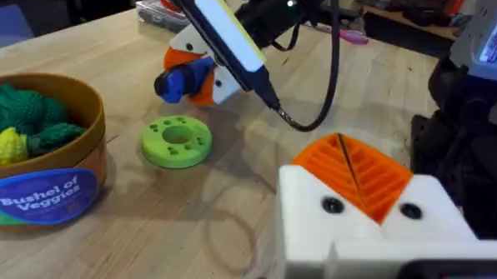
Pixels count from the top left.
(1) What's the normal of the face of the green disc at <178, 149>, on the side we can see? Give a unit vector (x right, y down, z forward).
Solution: [0.13, -0.76, -0.64]
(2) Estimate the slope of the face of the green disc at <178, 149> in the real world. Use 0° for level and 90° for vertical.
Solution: 0°.
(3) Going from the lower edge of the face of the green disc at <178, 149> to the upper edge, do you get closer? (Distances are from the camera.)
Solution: No.
